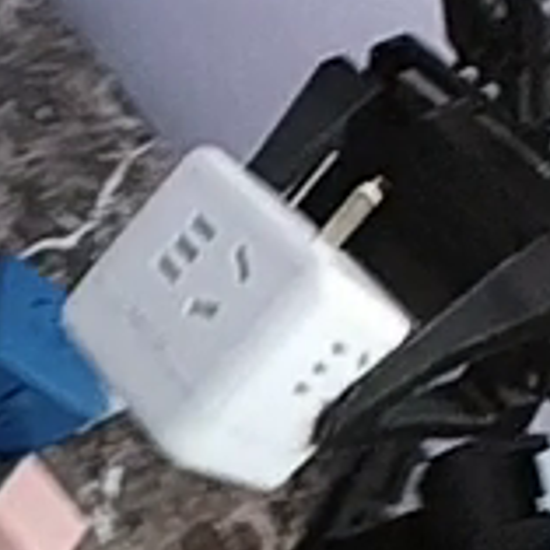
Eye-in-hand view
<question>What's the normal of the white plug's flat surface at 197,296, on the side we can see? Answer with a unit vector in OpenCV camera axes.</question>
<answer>(-0.41, -0.28, -0.87)</answer>
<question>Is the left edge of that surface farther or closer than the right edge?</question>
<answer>farther</answer>
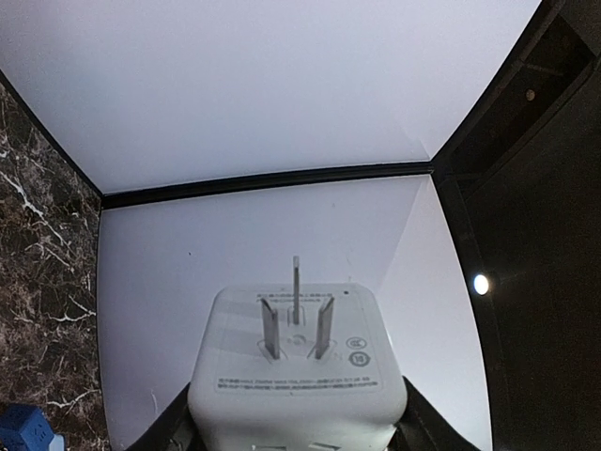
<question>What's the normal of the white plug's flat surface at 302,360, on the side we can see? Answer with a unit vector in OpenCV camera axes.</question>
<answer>(0.03, -0.87, -0.49)</answer>
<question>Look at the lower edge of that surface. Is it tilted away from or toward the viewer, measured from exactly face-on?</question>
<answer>toward</answer>
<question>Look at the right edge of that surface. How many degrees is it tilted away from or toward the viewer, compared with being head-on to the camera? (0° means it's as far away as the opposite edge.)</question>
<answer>3° away</answer>
